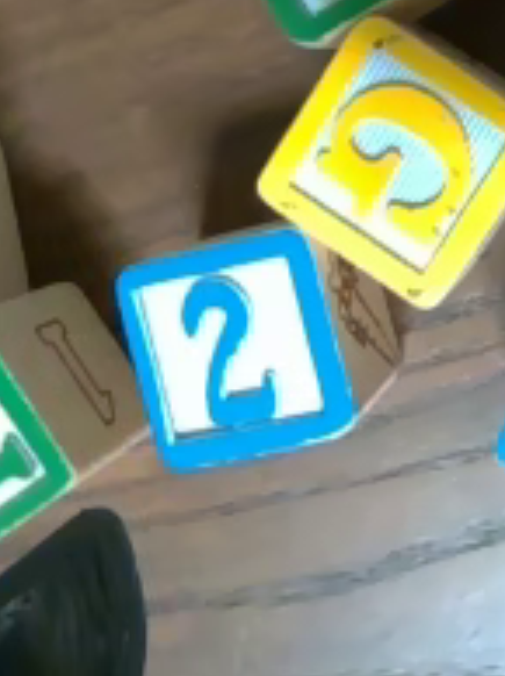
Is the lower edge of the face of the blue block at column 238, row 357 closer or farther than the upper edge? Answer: farther
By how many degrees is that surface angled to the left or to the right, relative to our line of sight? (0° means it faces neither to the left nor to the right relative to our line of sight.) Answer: left by 21°
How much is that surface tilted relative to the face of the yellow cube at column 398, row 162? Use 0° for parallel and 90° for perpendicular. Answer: 1°
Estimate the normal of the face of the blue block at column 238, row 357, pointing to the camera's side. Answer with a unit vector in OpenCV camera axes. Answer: x=-0.35, y=0.20, z=-0.92
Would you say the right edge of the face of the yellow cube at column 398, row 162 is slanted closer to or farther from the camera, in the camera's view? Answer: closer
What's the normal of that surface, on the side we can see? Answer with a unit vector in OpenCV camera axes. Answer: x=-0.33, y=0.22, z=-0.92
